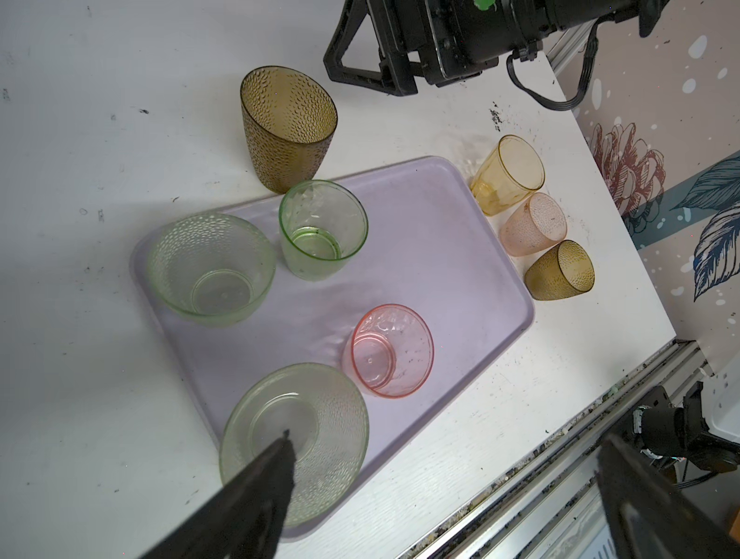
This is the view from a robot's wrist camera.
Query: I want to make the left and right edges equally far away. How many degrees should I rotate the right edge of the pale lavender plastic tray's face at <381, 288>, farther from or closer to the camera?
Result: turn it closer to the camera by 19 degrees
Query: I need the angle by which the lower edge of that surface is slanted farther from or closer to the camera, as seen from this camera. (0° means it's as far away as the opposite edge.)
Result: closer to the camera by 19 degrees
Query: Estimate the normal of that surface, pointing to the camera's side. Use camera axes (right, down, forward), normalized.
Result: x=0.29, y=-0.33, z=-0.90
